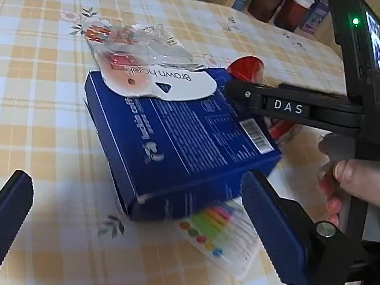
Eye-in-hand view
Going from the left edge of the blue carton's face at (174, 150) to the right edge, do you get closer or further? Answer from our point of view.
further

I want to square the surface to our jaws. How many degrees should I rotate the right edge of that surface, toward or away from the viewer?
turn it toward the viewer by 18°

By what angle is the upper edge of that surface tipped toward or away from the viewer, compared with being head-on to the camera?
away by 37°

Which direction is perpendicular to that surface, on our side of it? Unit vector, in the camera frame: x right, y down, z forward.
x=0.45, y=-0.57, z=-0.69

